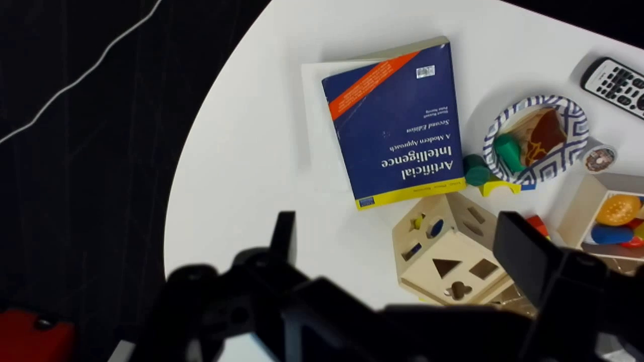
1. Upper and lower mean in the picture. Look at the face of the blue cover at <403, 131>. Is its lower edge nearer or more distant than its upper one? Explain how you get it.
Normal (right, down, forward): (-0.01, 0.53, -0.85)
Result: more distant
